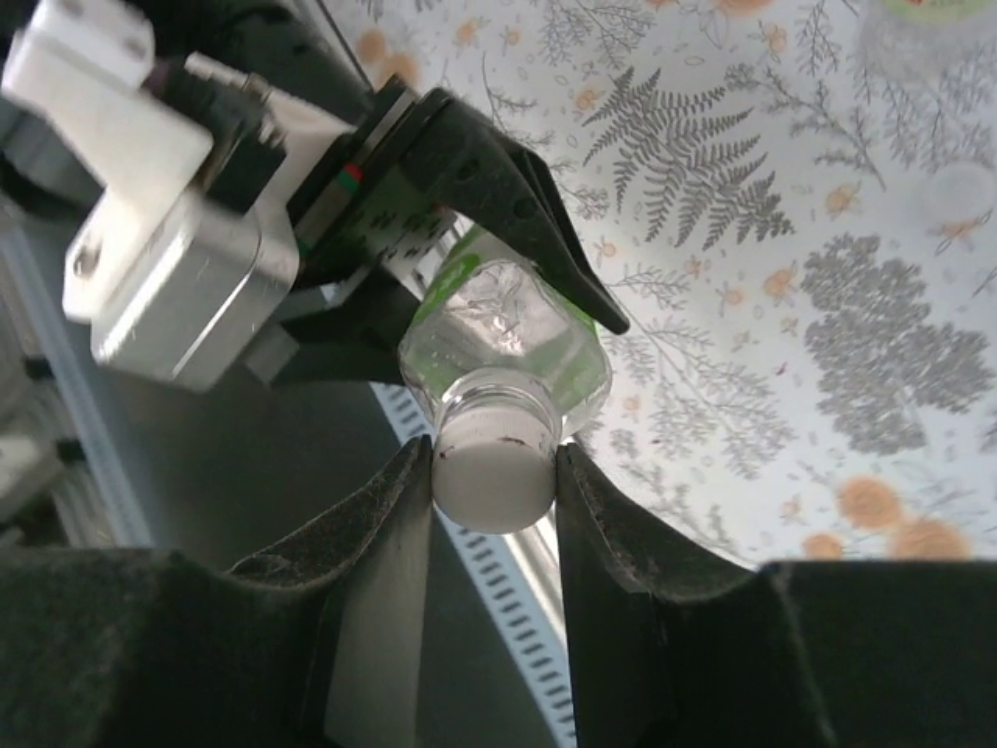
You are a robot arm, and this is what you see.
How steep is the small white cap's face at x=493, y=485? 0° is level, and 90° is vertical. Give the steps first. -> Normal (right, down, forward): (0.01, 0.43, -0.90)
Up: (-0.43, 0.02, -0.90)
Result: 35°
